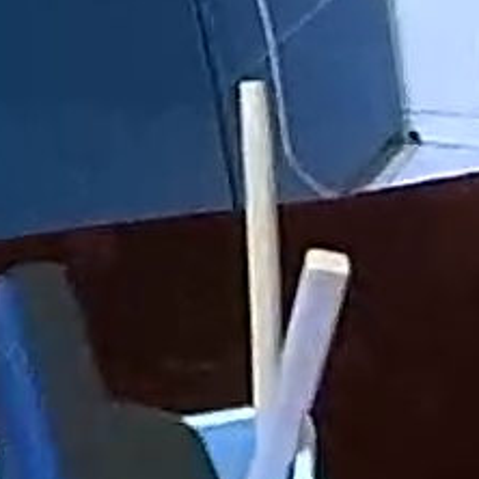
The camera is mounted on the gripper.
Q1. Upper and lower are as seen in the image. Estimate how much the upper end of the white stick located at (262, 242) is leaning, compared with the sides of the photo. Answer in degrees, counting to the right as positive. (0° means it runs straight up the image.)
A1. -2

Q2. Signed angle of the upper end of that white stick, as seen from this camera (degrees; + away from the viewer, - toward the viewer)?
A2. -4

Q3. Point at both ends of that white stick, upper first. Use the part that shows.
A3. (254, 80) and (266, 404)

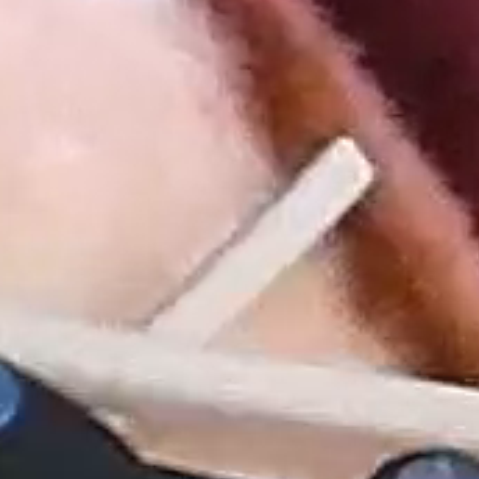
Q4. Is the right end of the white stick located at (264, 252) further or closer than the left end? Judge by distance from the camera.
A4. Further

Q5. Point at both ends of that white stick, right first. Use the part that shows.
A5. (367, 155) and (158, 345)

